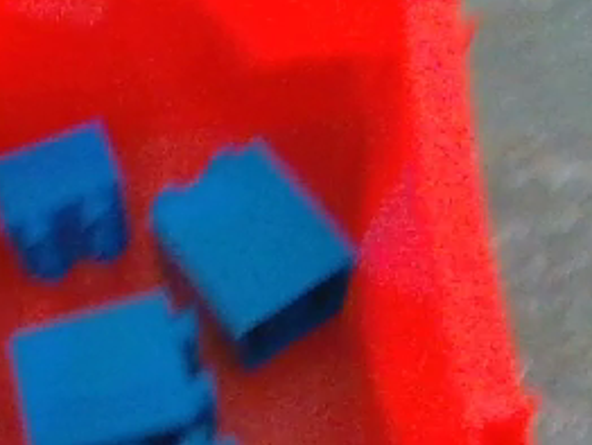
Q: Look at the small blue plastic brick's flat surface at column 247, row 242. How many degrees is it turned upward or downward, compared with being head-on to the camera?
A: 28° up.
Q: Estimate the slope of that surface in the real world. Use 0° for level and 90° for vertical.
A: 1°.
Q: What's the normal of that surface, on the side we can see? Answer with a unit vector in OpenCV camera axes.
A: x=0.06, y=-0.49, z=-0.87
